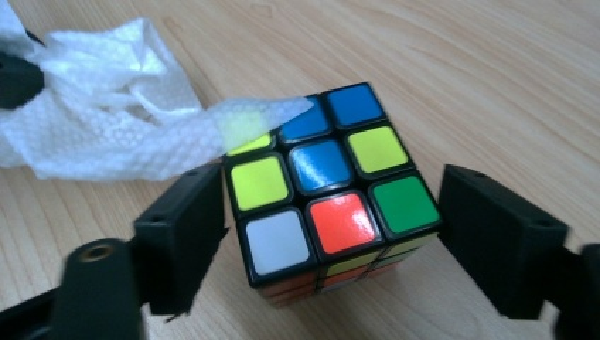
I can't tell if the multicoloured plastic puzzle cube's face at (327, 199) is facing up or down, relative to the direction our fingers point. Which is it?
up
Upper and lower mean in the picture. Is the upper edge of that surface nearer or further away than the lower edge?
further away
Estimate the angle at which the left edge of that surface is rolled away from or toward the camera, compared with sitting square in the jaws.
toward the camera by 2°
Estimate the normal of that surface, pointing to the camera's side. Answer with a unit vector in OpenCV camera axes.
(0.05, -0.41, -0.91)
